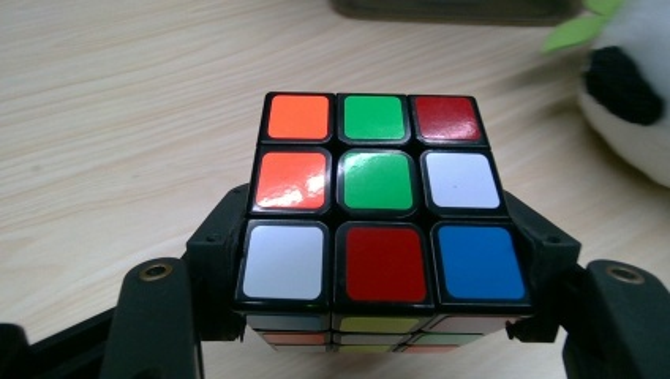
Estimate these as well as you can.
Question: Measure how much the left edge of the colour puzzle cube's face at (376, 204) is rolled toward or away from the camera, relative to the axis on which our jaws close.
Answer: 0 degrees

